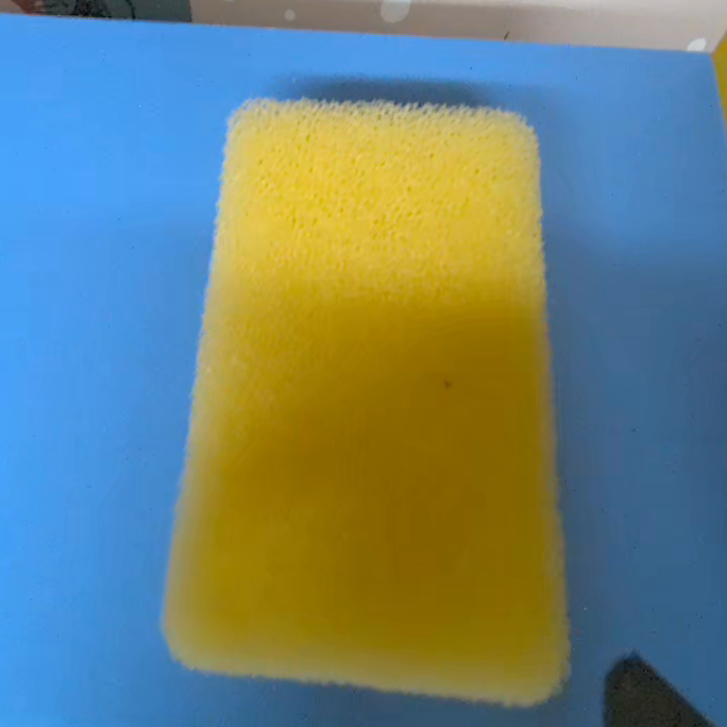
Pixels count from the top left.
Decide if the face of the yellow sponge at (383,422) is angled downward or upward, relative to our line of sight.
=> Up
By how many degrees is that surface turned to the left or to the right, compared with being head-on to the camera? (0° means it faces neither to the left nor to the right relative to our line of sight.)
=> Right by 5°
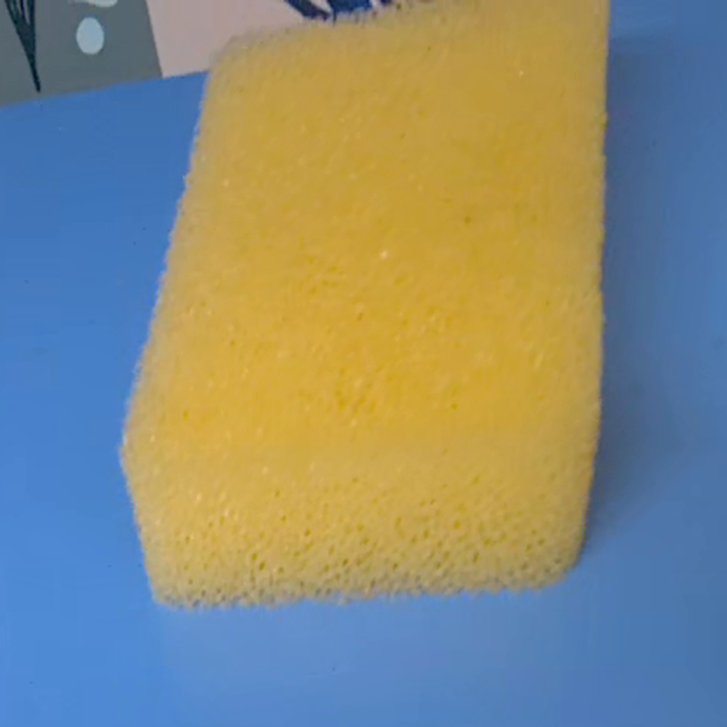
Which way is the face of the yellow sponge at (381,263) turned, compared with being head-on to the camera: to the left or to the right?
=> Left
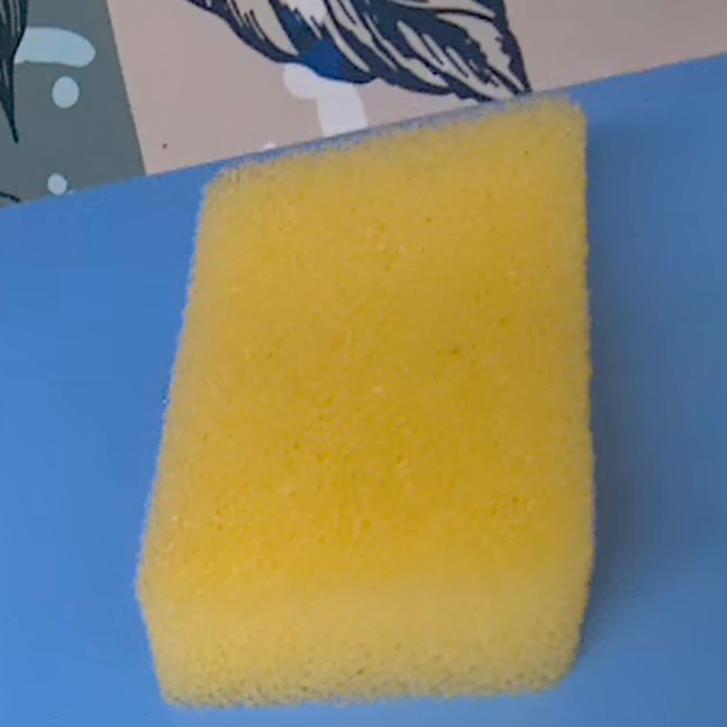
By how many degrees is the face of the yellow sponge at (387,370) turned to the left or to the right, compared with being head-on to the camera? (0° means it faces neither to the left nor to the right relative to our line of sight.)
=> Left by 7°
